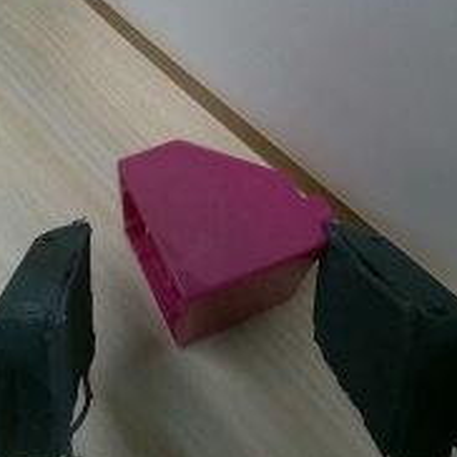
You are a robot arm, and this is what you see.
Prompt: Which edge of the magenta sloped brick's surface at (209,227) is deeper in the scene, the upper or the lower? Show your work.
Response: Normal (right, down, forward): x=0.17, y=-0.49, z=-0.85
Result: upper

